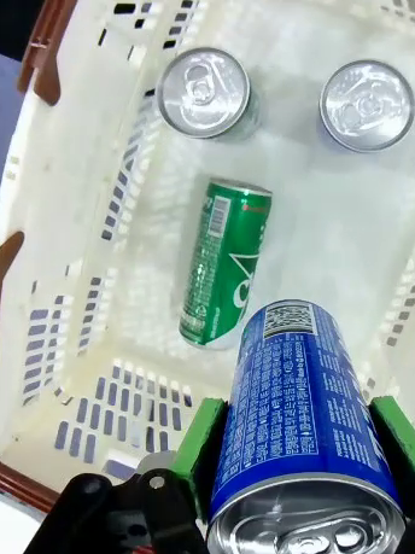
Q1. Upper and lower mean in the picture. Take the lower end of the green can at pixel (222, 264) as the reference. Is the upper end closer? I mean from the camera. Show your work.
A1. Ends: upper (242, 182); lower (203, 347)
Axis, lower to upper (right, down, forward): x=0.21, y=-0.93, z=-0.30
Result: yes

